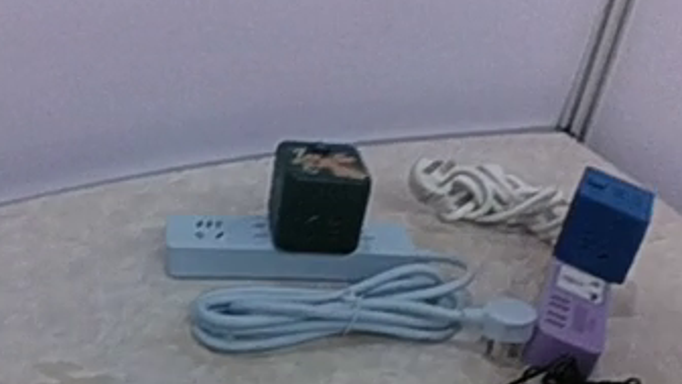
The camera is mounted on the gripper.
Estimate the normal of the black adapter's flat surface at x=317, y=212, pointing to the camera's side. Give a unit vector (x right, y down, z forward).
(0.11, 0.49, -0.86)
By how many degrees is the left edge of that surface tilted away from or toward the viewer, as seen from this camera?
Toward by 6°.
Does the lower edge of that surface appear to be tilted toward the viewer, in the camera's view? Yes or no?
No.
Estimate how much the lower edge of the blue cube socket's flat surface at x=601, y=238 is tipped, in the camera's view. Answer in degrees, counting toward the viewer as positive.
-23
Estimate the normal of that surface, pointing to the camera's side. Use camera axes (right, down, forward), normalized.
(-0.43, 0.36, -0.83)
